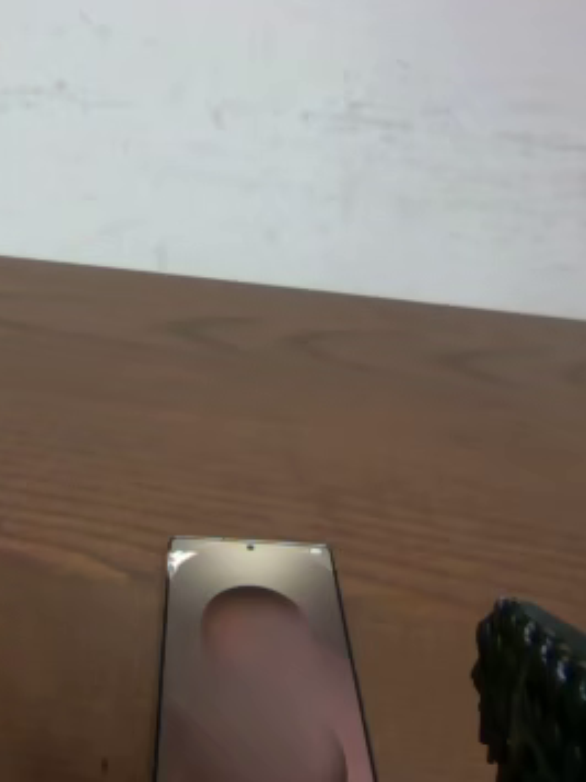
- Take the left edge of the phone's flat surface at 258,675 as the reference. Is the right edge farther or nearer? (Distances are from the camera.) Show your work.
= Normal (right, down, forward): x=0.17, y=-0.84, z=-0.52
Result: Farther.
